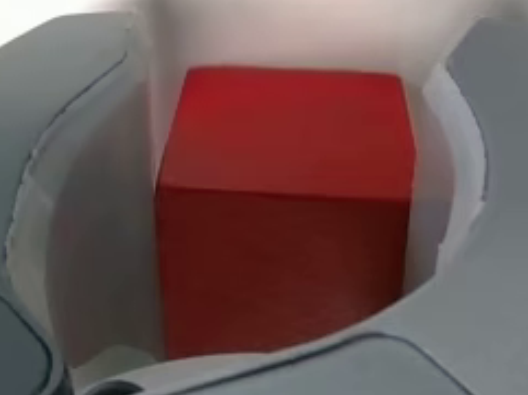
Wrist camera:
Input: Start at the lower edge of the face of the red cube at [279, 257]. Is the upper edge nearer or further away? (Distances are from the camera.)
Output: nearer
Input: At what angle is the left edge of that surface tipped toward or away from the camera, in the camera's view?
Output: away by 6°
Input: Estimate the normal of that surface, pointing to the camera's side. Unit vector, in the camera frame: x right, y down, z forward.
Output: (-0.10, 0.50, -0.86)
